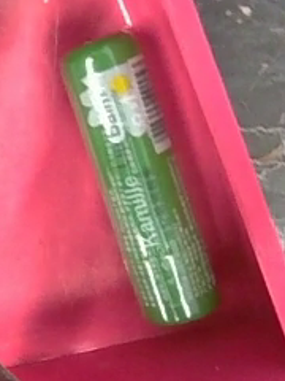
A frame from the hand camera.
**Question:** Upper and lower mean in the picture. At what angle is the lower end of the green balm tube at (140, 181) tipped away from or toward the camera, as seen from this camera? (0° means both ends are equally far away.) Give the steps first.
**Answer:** Ends: lower (184, 322); upper (96, 42)
Axis, upper to lower (right, down, forward): (0.28, 0.92, 0.26)
Result: 15 degrees away from the camera.

